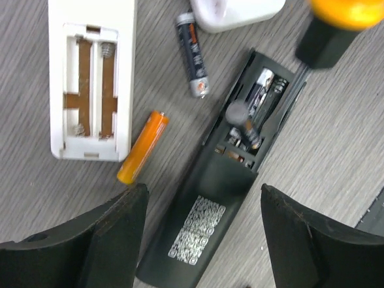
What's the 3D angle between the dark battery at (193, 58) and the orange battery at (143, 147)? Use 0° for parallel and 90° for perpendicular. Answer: 45°.
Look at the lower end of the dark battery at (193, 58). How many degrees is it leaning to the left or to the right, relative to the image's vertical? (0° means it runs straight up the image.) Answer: To the right by 14°.
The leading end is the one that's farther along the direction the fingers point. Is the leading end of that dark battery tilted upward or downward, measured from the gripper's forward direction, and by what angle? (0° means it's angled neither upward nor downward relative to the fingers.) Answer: Upward by 55°.
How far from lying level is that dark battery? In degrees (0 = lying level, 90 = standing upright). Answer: 1°.
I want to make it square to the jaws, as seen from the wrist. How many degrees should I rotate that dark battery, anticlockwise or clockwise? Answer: Turn it clockwise by 17°.
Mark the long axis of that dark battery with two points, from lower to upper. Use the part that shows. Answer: (203, 97) and (182, 14)
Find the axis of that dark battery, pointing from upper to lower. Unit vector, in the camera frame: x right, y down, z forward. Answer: [0.26, 0.95, 0.19]
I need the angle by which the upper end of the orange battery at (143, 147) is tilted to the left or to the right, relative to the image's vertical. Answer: To the right by 28°.
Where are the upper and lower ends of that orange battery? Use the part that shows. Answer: (162, 112) and (123, 183)
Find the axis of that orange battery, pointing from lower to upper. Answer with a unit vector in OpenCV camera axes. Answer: [0.49, -0.87, -0.05]
